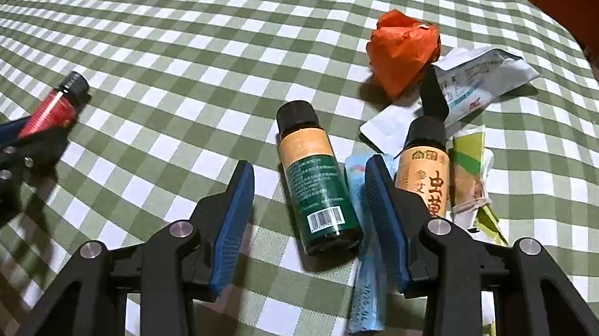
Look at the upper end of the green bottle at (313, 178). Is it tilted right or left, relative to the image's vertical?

Left.

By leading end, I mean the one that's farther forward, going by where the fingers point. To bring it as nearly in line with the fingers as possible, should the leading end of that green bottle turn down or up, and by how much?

Turn it 30 degrees down.

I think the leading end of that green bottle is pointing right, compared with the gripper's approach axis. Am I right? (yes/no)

No.

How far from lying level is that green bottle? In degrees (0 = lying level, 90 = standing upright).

1 degree.

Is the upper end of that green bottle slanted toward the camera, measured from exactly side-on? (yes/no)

No.

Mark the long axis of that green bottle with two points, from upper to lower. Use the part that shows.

(294, 100) and (334, 254)

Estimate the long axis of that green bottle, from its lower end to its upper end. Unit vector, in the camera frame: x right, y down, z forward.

[-0.19, -0.84, 0.51]

